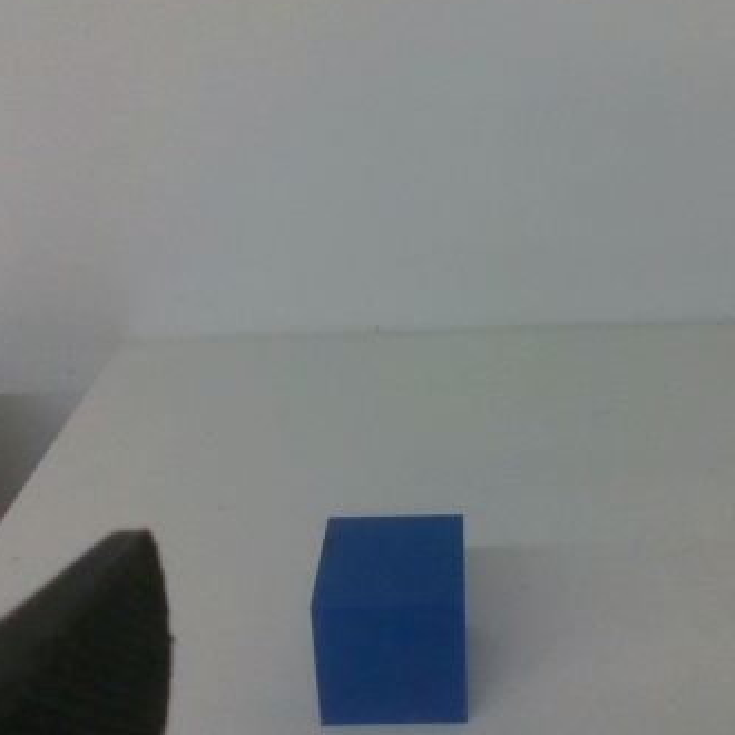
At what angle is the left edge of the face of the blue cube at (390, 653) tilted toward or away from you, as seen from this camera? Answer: 0°
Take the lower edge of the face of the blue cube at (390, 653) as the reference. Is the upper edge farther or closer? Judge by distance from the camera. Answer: closer
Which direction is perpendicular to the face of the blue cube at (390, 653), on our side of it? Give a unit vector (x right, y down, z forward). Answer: [-0.02, 0.48, -0.87]
